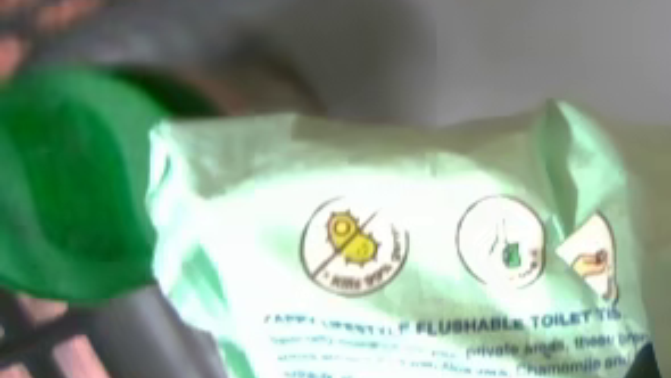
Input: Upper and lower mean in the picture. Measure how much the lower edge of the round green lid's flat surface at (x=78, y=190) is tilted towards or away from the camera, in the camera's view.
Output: Away by 12°
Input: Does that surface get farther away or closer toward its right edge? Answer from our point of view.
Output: Closer
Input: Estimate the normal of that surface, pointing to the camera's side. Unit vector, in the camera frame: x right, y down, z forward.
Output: x=-0.40, y=0.18, z=-0.90
